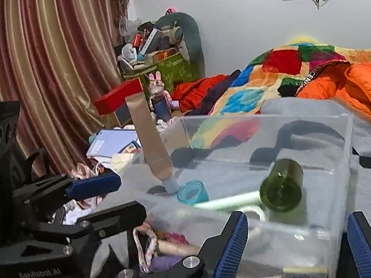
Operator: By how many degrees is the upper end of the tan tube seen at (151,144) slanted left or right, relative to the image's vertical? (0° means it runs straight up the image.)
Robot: 23° left.
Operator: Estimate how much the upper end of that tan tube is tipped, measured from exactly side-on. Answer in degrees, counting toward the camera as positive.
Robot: 19
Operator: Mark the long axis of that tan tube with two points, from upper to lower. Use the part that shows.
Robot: (133,94) and (174,192)
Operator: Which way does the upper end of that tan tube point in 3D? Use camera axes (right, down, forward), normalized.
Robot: x=-0.34, y=-0.87, z=-0.34
